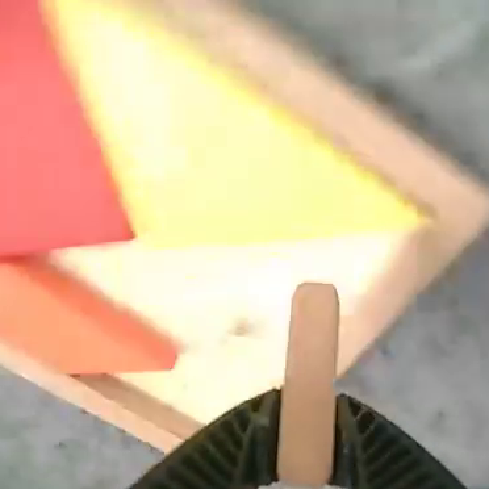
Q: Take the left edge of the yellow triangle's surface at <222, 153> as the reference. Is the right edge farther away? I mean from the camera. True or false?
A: false
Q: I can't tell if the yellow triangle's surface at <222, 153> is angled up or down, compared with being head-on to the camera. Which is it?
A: down
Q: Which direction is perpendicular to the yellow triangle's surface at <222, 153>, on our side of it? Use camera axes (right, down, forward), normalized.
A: [-0.18, 0.49, -0.85]
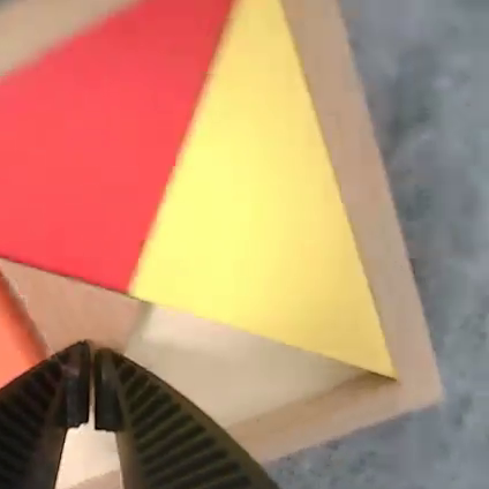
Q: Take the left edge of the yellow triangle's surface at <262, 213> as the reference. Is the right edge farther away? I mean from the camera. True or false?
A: true
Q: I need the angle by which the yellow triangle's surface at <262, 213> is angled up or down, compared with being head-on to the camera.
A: down by 20 degrees
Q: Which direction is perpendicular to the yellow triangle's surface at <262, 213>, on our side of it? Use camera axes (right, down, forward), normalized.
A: [0.25, 0.38, -0.89]
